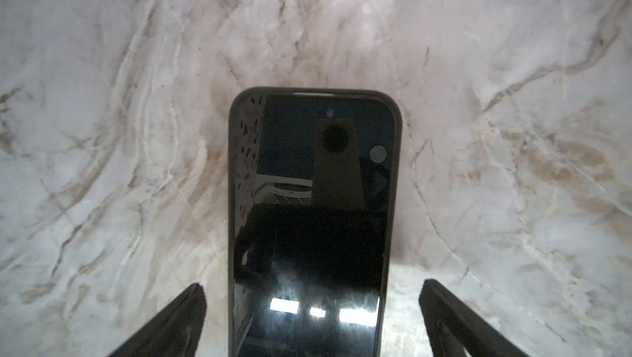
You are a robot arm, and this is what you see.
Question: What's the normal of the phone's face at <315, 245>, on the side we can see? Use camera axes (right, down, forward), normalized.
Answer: x=-0.07, y=0.19, z=-0.98

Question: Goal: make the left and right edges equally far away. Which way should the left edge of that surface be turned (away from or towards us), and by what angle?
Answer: Turn it towards us by 5 degrees

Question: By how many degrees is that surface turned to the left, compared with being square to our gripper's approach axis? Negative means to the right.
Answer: 6

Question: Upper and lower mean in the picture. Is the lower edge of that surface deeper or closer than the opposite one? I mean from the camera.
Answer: Deeper

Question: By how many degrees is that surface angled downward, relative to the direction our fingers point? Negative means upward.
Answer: -17

